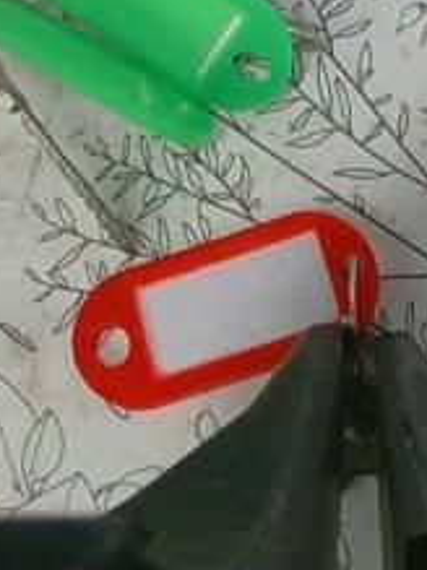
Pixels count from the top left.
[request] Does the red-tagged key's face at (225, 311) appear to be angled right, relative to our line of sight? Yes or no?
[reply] no
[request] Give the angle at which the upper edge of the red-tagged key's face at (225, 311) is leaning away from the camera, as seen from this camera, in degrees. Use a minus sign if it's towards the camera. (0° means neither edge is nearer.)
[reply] 4
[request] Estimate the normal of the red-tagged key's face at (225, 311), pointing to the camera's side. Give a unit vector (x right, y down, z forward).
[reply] x=-0.22, y=-0.10, z=-0.97
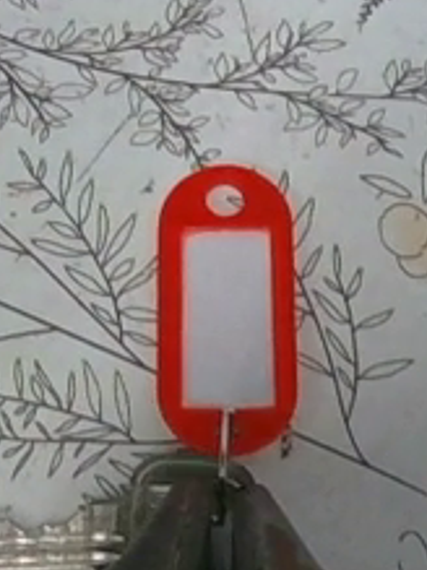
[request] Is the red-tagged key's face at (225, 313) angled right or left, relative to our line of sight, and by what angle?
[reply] left by 1 deg
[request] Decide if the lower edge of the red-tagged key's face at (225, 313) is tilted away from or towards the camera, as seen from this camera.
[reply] towards
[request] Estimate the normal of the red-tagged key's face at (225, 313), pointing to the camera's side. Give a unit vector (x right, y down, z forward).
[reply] x=-0.03, y=-0.34, z=-0.94
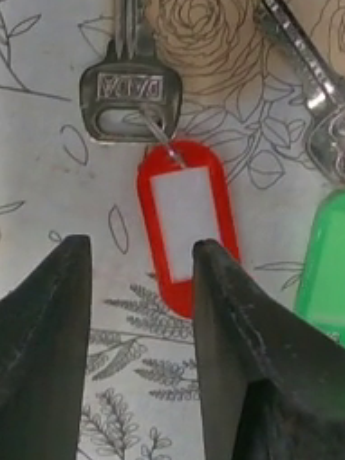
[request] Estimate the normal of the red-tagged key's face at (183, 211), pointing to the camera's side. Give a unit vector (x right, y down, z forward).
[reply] x=0.05, y=0.34, z=-0.94
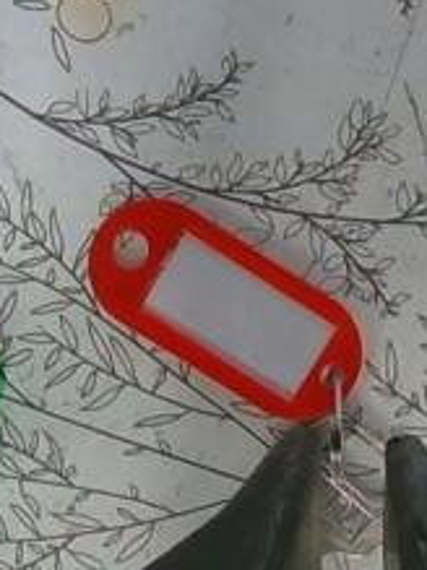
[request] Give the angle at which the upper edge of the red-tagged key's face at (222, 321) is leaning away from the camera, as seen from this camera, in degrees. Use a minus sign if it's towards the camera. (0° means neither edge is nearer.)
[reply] -4
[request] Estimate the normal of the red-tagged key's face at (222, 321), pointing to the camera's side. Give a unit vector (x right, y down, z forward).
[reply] x=-0.07, y=0.03, z=-1.00
